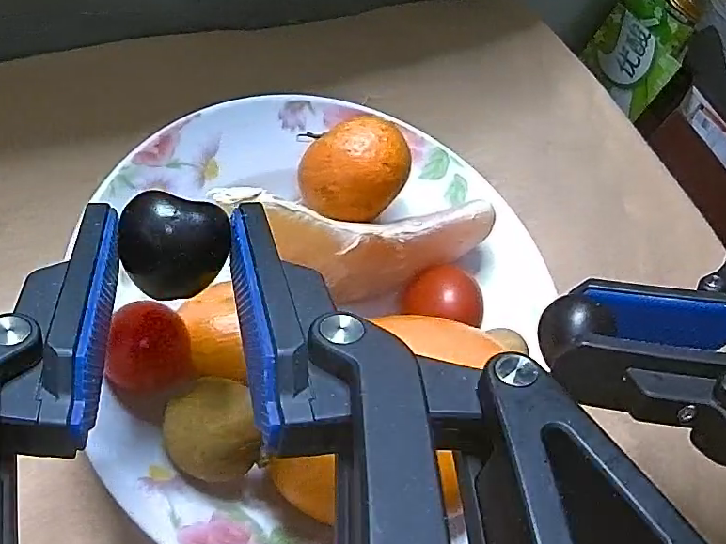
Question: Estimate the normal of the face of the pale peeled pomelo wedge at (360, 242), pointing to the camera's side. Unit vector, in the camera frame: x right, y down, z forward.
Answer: x=0.46, y=0.53, z=-0.71

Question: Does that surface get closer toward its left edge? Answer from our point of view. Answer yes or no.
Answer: Yes

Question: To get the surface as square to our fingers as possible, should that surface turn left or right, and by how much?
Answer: Turn it left by 10 degrees

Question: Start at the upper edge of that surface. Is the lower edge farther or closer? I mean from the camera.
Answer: Farther

